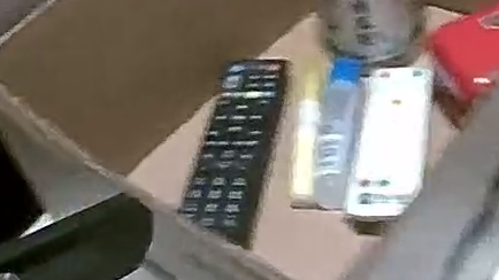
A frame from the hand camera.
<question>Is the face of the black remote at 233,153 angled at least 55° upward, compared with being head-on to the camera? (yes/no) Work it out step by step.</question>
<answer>Normal (right, down, forward): [-0.25, -0.67, -0.70]
Result: no</answer>
